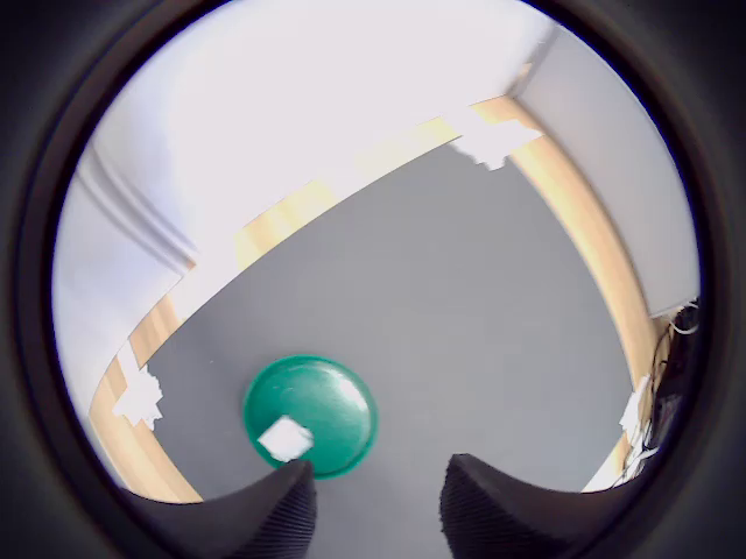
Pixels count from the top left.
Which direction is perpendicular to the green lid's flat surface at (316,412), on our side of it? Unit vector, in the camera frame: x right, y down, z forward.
[0.09, -0.24, -0.97]
